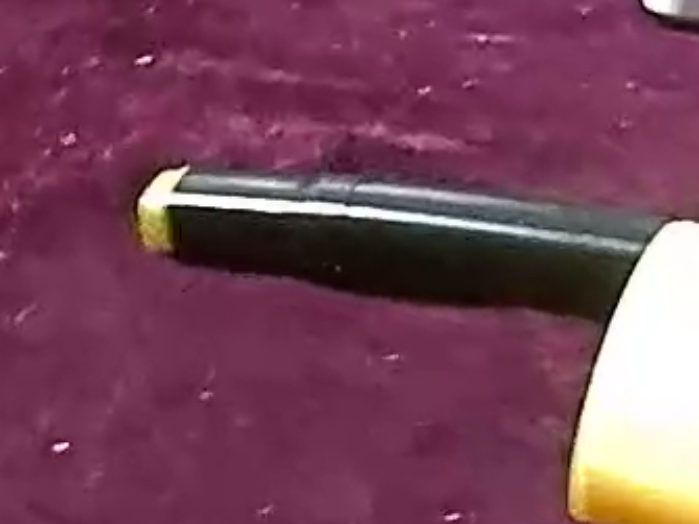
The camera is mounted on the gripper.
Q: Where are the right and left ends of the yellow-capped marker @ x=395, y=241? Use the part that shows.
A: x=655, y=281 and x=134, y=215
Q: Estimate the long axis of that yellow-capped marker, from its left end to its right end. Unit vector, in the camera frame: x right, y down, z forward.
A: (0.95, 0.14, -0.28)
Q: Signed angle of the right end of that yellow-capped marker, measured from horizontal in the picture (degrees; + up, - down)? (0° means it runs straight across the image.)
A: -7
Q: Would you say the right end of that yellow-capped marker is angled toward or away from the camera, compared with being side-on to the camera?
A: Toward the camera.
